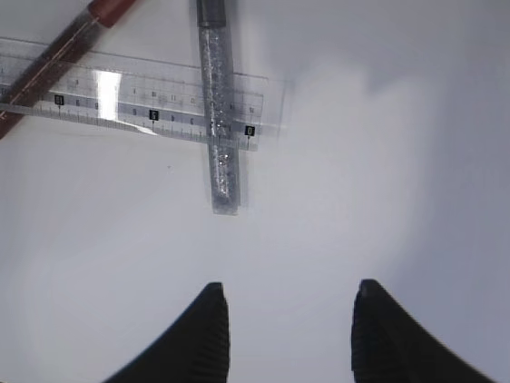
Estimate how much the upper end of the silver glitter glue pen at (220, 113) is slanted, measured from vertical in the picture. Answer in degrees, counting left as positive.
3
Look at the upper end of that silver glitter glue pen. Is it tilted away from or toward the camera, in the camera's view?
Toward.
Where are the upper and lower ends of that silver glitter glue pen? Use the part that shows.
(213, 0) and (225, 215)
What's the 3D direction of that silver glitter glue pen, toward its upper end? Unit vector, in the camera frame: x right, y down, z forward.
[-0.03, -0.95, -0.30]
